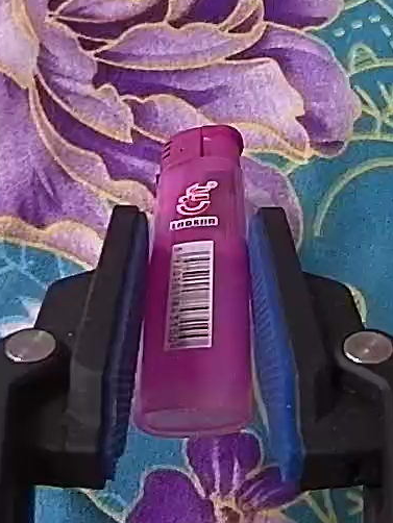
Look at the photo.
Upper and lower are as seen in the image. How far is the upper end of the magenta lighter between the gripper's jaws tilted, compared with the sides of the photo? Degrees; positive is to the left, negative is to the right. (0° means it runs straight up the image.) -2
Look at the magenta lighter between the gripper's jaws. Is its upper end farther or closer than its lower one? Farther.
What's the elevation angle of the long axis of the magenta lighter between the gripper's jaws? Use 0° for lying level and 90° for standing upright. 22 degrees.
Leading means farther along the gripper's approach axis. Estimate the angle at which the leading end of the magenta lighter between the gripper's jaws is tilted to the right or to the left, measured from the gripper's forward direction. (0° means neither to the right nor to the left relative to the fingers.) Right by 2 degrees.
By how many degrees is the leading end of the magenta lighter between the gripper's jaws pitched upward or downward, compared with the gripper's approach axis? Up by 20 degrees.
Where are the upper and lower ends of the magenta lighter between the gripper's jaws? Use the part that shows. (201,125) and (192,437)
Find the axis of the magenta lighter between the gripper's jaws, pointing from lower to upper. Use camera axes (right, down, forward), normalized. [0.02, -0.81, 0.59]
